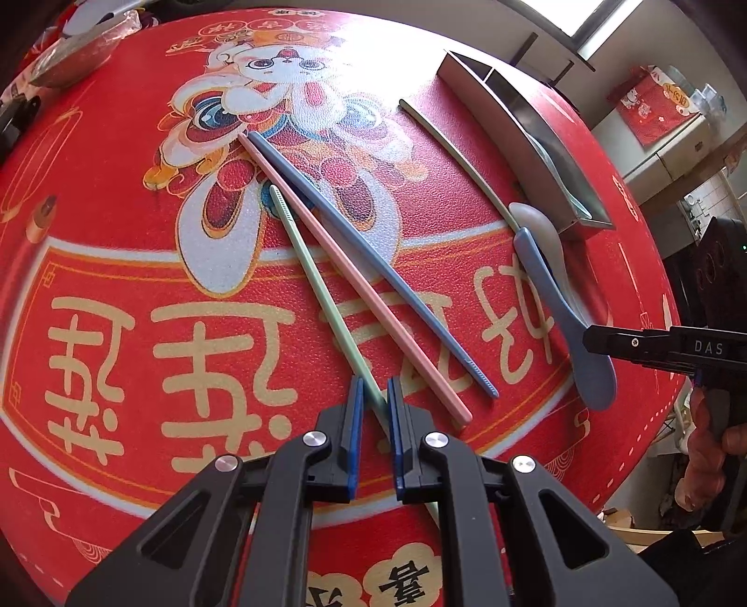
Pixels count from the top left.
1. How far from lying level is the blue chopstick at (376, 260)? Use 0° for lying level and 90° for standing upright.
0°
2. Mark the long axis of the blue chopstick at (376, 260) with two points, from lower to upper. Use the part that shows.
(496, 396) and (248, 133)
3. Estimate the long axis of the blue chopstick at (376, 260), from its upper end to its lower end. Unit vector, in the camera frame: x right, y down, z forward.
(0.67, 0.74, -0.06)
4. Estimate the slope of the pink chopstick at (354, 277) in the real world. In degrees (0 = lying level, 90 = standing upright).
1°
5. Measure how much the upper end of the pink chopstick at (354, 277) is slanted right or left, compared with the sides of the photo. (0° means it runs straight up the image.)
left by 38°
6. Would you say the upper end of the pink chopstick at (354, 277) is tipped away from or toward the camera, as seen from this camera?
away
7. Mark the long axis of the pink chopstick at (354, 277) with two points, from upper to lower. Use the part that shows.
(240, 134) and (468, 423)
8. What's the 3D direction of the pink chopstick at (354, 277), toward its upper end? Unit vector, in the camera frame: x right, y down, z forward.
(-0.62, -0.78, 0.09)
